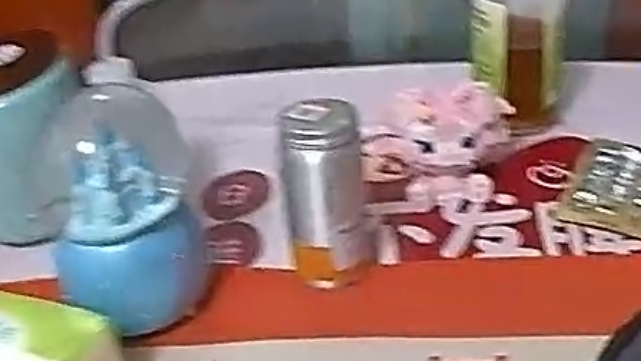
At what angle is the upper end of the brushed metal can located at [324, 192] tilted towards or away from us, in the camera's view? 25 deg towards.
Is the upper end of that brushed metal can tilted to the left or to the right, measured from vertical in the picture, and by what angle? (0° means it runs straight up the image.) 8 deg left.
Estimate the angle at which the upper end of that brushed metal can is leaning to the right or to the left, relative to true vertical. 1 deg left.
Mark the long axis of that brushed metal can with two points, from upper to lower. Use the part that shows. [312, 99] and [337, 286]
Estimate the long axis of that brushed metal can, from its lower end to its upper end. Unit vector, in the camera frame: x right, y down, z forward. x=-0.13, y=-0.90, z=-0.41
